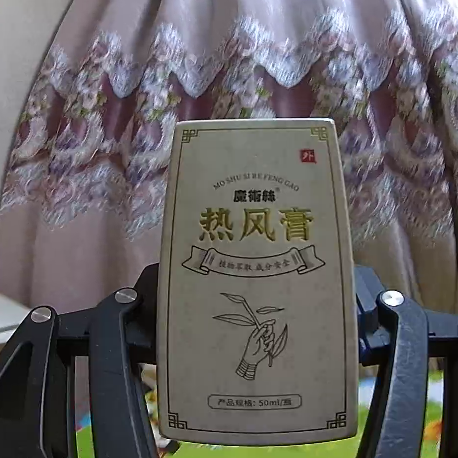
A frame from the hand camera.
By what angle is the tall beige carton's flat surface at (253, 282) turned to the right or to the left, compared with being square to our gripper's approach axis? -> To the left by 1°
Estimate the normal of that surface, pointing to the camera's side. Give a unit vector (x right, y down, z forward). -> (-0.08, -0.26, -0.96)
